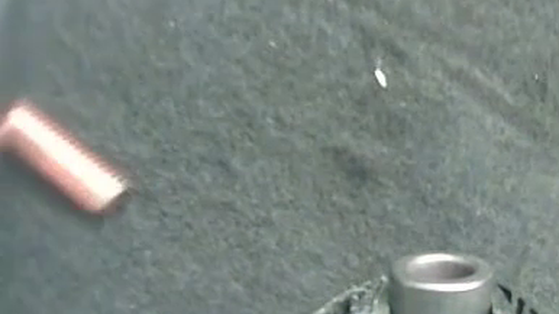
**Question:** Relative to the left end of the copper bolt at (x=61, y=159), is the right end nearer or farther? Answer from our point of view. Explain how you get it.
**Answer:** Ends: right (x=116, y=204); left (x=4, y=111)
Axis, left to right (right, down, forward): x=0.74, y=0.66, z=-0.14
Result: nearer

